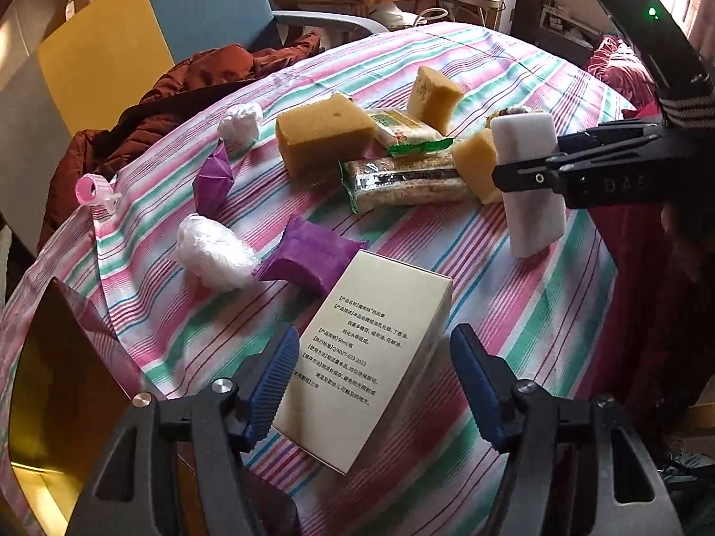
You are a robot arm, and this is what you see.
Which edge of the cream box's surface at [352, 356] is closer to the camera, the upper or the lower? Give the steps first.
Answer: Normal (right, down, forward): x=-0.20, y=-0.48, z=-0.85
Result: the lower edge
